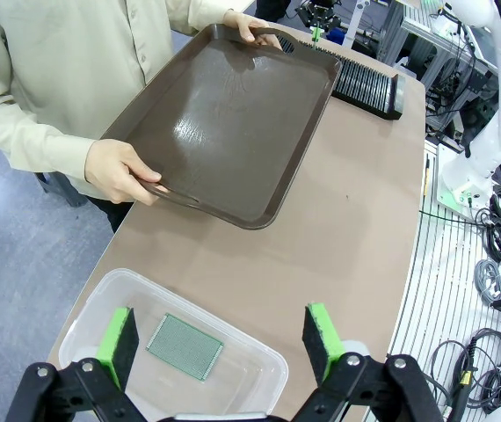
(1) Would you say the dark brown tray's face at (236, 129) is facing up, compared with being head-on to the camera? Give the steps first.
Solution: Normal (right, down, forward): (0.02, -0.40, -0.91)
Result: yes
